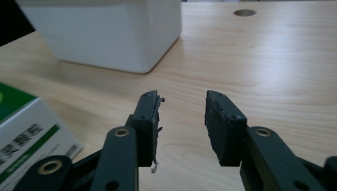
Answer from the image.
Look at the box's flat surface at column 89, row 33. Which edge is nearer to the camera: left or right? Right
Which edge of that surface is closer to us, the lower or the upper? Upper
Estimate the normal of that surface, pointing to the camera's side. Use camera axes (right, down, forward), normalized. x=-0.40, y=0.68, z=-0.62
